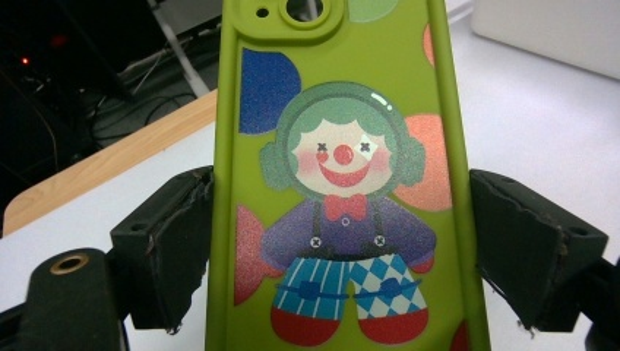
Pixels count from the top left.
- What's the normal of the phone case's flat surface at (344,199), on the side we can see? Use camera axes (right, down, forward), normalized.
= [0.01, -0.22, -0.98]
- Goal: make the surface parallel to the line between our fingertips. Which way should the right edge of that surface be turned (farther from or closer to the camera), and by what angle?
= turn it 1 deg closer to the camera
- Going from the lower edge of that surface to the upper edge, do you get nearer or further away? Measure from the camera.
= further away
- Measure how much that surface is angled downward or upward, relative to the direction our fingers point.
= 30 deg up
